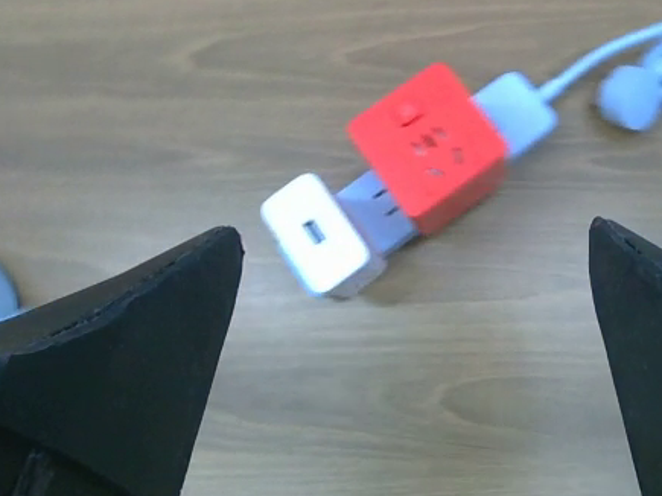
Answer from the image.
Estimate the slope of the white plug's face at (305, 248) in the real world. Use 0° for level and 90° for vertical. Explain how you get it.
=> Normal (right, down, forward): (-0.23, -0.10, -0.97)
Up: (-0.22, -0.12, -0.97)
Result: 1 degree.
